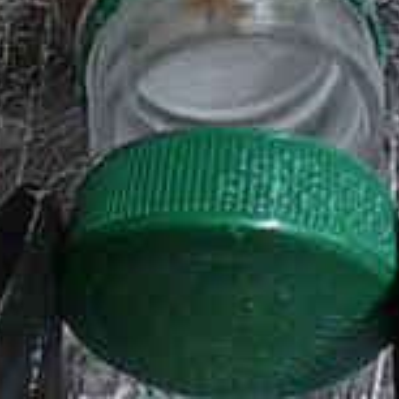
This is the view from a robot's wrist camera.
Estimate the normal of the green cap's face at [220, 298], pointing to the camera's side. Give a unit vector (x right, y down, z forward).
(-0.08, 0.68, -0.73)
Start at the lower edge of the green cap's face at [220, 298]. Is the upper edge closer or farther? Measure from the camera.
closer
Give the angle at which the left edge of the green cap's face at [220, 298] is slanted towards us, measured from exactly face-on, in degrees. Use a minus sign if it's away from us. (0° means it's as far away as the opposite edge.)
-5
